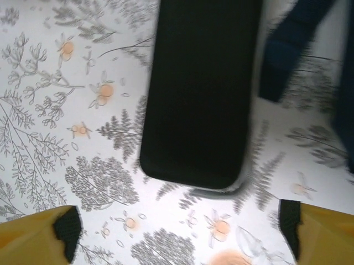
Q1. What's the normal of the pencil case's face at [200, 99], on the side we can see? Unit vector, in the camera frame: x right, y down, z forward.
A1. x=-0.25, y=0.03, z=-0.97

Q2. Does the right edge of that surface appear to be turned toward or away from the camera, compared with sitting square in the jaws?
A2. Toward the camera.

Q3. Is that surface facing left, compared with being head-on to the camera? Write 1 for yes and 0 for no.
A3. 1

